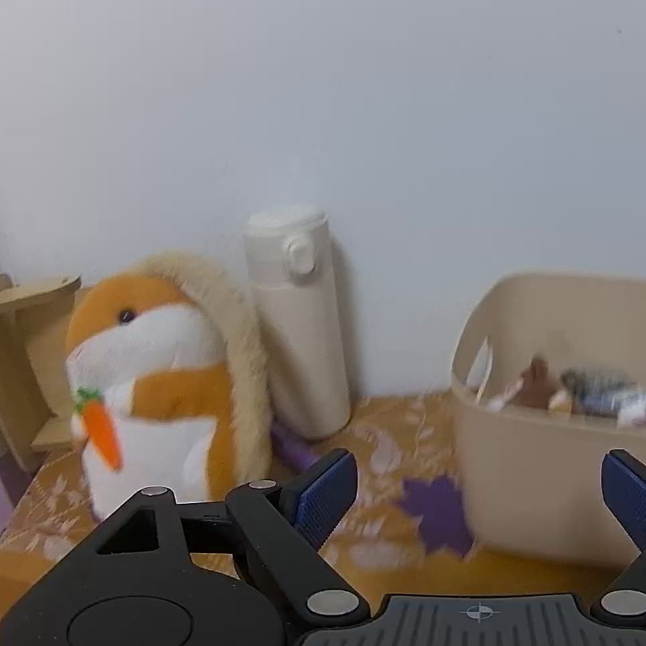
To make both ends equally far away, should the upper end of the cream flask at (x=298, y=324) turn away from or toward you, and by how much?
Turn it away from me by 25 deg
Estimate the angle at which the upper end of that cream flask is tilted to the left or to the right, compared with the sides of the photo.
To the left by 8 deg
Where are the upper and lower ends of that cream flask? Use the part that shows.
(x=284, y=207) and (x=319, y=439)
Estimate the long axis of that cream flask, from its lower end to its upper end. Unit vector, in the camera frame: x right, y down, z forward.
x=-0.12, y=-0.91, z=-0.41
